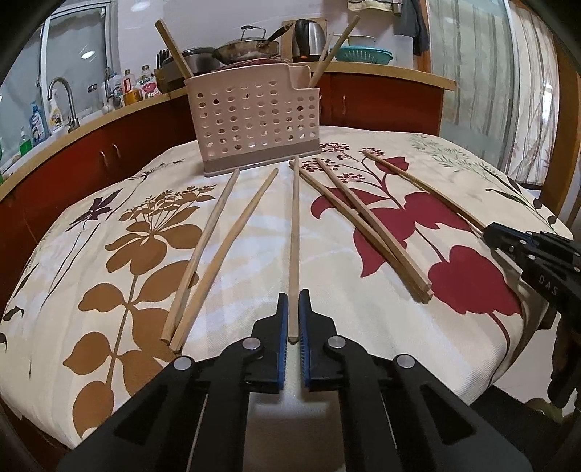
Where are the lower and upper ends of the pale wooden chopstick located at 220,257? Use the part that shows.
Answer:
172,350 and 276,168
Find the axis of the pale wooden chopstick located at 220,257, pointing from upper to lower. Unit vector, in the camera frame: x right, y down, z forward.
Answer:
[-0.21, 0.64, -0.74]
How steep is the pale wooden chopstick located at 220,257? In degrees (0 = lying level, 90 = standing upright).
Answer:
0 degrees
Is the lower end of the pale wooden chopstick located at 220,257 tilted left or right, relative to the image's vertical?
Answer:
Left
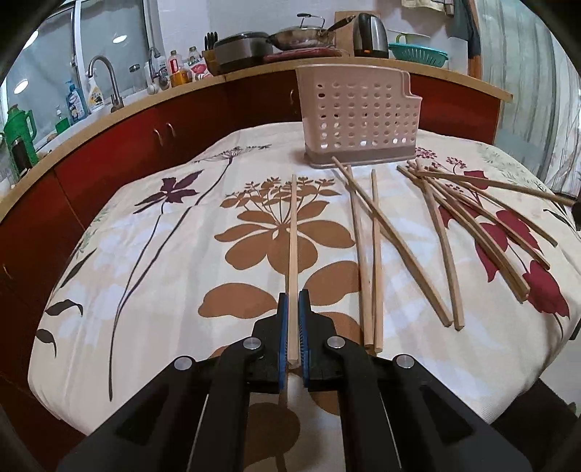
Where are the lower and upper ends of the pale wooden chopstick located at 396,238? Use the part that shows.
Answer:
448,326 and 332,157
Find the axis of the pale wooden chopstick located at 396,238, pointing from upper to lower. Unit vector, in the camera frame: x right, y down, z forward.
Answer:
[0.22, 0.69, -0.69]
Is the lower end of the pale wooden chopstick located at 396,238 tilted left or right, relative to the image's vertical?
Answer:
Right
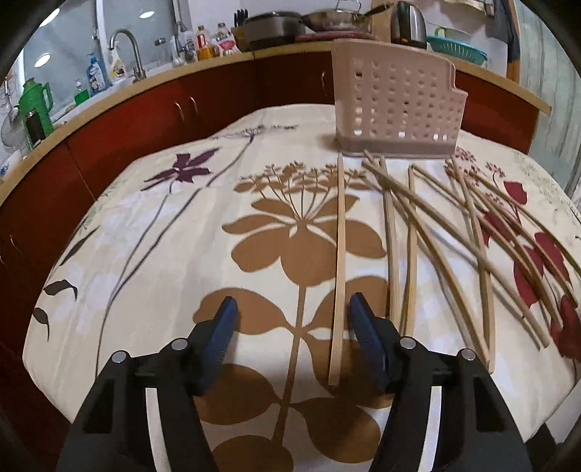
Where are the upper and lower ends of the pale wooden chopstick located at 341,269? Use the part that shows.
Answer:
339,152 and 332,386
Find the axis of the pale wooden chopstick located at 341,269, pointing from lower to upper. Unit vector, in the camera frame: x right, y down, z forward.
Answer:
[0.16, -0.73, 0.67]
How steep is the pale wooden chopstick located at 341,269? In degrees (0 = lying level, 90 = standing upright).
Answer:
0 degrees
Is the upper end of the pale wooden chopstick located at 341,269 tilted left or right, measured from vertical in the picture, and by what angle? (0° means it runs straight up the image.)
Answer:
Right by 2 degrees
